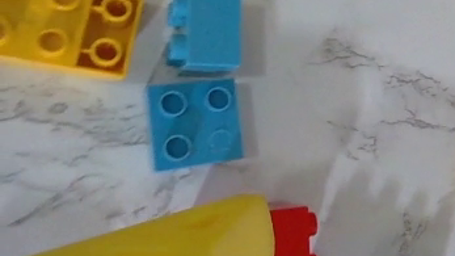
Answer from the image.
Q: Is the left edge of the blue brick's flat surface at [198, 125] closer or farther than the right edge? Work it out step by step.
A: Normal (right, down, forward): (0.21, -0.02, -0.98)
Result: closer
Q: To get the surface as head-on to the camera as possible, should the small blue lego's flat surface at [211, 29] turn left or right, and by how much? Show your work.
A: Normal (right, down, forward): (0.19, -0.05, -0.98)
Result: turn it 10 degrees left
